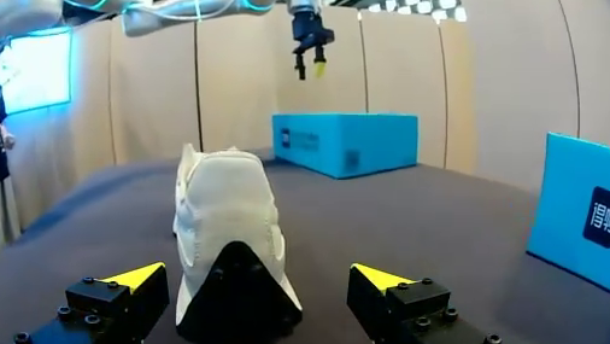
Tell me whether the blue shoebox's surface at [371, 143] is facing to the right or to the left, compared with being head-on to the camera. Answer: Right
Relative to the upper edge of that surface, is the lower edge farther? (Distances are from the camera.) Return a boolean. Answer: True
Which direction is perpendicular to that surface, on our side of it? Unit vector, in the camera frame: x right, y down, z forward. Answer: [0.50, 0.20, -0.84]
